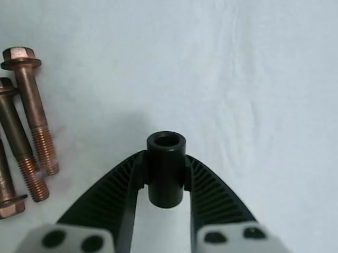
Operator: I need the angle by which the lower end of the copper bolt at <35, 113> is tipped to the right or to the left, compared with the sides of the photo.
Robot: 16 degrees to the right.
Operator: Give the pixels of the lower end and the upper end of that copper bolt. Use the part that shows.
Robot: <53, 174> and <17, 47>
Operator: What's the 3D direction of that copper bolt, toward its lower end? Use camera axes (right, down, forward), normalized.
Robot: [0.21, 0.97, 0.12]
